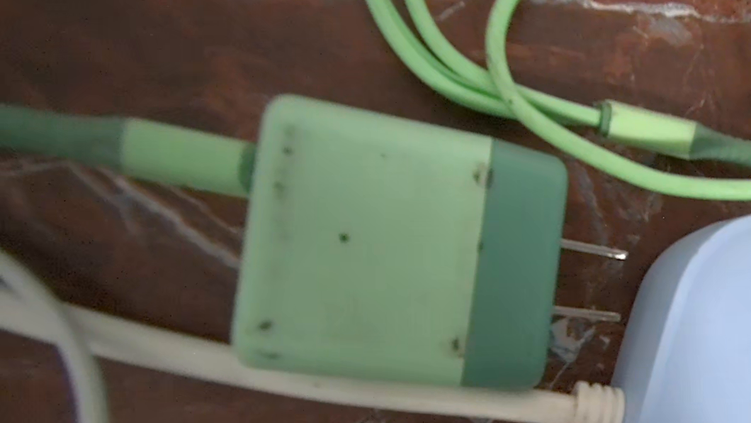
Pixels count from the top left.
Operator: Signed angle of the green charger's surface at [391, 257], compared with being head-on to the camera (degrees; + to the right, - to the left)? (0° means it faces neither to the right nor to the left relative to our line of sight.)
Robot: -10
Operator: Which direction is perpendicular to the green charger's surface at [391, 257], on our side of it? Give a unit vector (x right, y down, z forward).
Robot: x=-0.19, y=-0.13, z=-0.97
